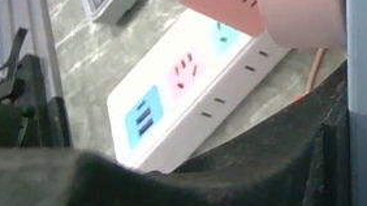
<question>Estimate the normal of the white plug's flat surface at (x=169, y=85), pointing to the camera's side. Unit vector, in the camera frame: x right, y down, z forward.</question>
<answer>[-0.78, -0.31, -0.55]</answer>
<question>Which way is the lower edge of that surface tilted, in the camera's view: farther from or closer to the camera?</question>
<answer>Closer to the camera.</answer>
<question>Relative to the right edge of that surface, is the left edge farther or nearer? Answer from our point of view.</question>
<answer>Farther.</answer>
